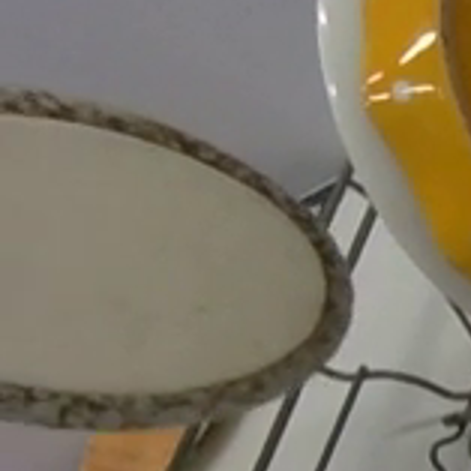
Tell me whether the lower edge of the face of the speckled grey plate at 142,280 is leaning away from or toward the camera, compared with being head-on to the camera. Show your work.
Normal (right, down, forward): x=0.33, y=-0.39, z=-0.86
Result: toward the camera
